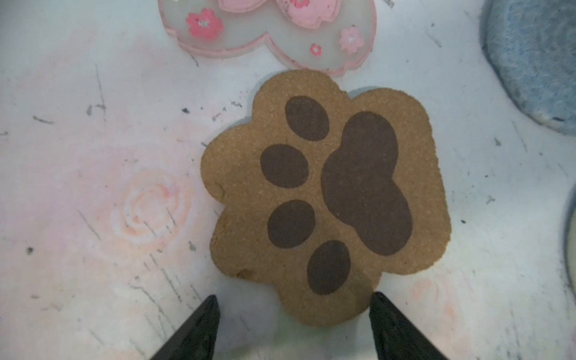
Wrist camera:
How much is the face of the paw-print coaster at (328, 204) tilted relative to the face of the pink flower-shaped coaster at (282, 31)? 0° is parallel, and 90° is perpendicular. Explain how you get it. Normal (right, down, forward): (0.05, -0.14, -0.99)
Other normal: (0.04, -0.14, -0.99)
Result: 1 degree
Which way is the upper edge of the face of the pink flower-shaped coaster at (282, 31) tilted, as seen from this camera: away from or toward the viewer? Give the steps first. Normal (right, down, forward): (0.04, -0.14, -0.99)
Result: away from the viewer
